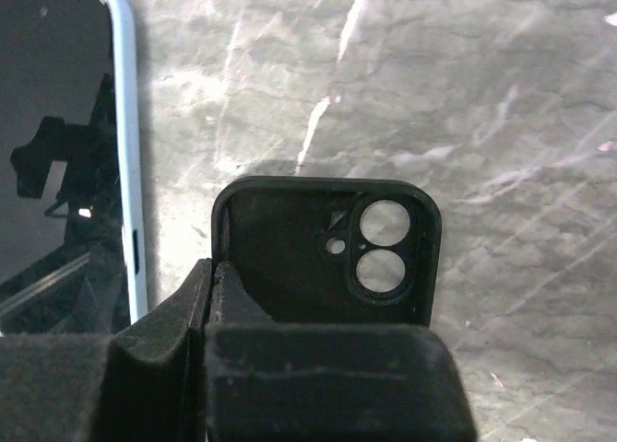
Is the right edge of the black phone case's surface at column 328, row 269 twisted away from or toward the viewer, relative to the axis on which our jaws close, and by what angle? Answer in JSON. {"direction": "toward", "degrees": 11}
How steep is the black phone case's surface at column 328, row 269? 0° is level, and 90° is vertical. 4 degrees
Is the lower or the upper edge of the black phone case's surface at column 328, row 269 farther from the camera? lower
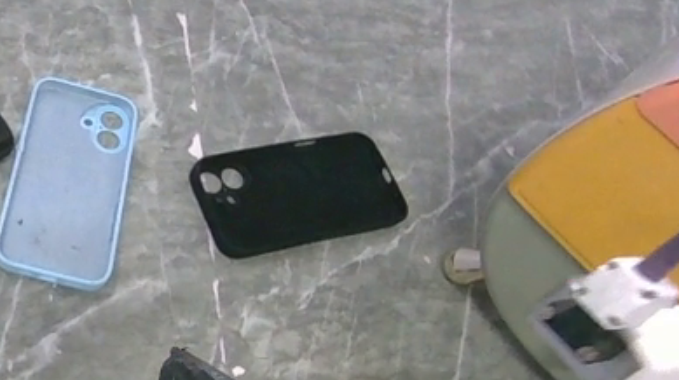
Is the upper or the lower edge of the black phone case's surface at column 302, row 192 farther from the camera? upper
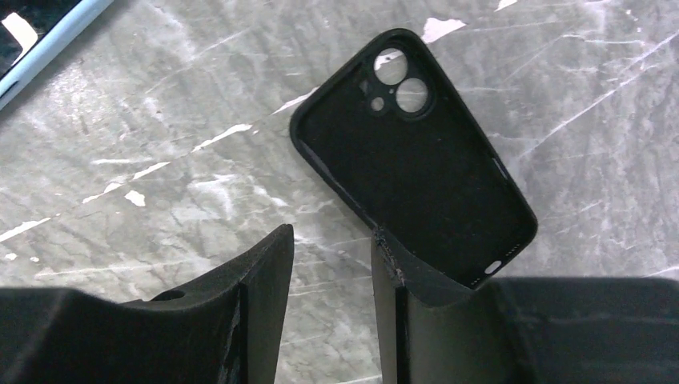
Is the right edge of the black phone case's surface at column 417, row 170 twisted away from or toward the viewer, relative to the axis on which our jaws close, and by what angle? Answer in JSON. {"direction": "away", "degrees": 14}
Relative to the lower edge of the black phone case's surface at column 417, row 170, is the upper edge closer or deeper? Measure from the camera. closer
